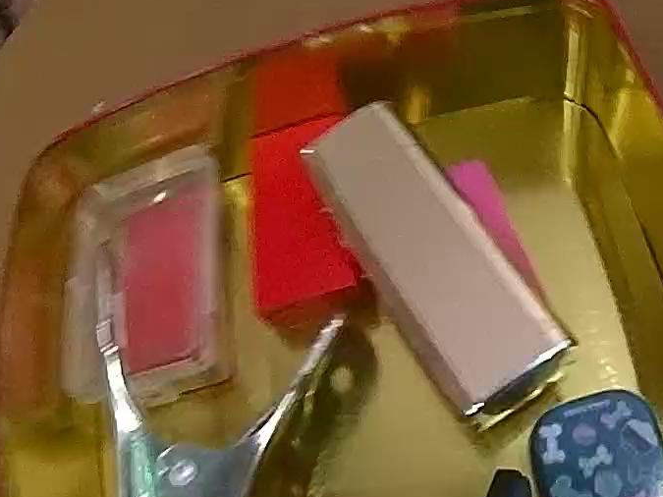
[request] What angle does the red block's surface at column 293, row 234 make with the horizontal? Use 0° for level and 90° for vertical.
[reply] 2°.
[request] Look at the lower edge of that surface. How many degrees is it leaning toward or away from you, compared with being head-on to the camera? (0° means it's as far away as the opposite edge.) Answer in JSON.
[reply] {"direction": "toward", "degrees": 29}
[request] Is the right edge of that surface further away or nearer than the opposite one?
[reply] Nearer.
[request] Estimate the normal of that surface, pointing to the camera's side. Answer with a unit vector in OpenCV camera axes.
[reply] [-0.32, -0.43, -0.84]
